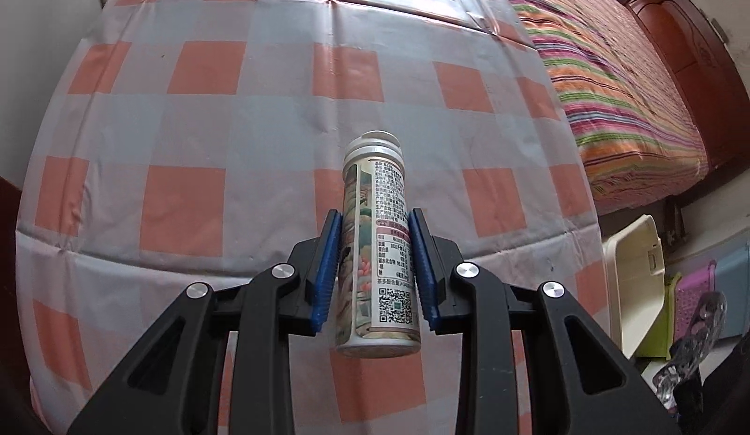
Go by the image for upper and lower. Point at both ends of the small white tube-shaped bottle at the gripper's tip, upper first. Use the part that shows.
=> (374, 131) and (377, 357)
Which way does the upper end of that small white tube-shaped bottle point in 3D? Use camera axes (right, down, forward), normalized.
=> [-0.01, -0.83, 0.55]
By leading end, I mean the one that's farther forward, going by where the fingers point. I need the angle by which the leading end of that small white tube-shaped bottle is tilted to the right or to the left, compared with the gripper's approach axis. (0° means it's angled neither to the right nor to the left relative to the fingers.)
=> 0 degrees.
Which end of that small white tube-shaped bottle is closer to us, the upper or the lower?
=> The lower end.
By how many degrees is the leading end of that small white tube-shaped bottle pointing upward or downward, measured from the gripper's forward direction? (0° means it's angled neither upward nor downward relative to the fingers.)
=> 26 degrees upward.
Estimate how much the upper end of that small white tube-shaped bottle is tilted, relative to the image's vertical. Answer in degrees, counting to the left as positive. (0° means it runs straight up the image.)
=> 1
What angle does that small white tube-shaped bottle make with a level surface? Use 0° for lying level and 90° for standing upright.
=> 20 degrees.
